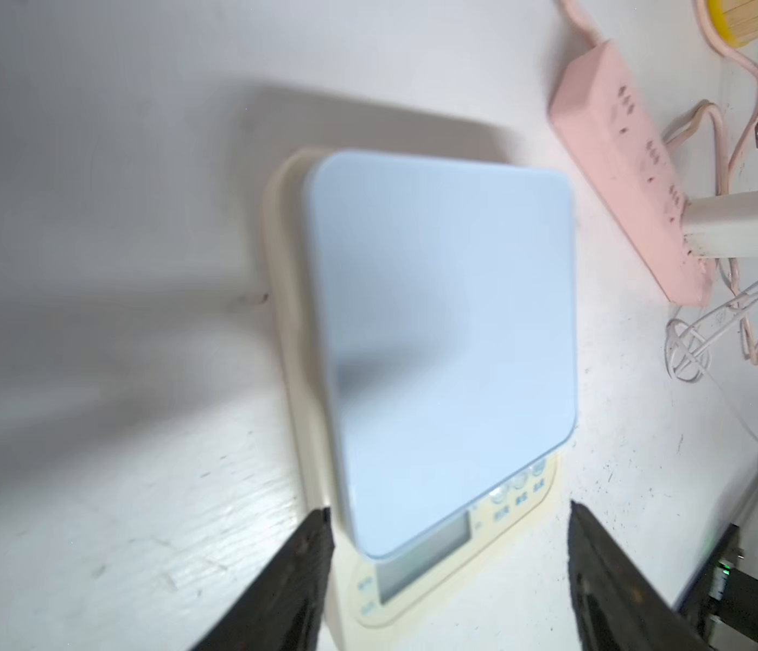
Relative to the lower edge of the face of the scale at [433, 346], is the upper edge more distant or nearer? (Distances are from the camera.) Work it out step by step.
Normal (right, down, forward): [0.46, 0.09, -0.88]
Result: nearer
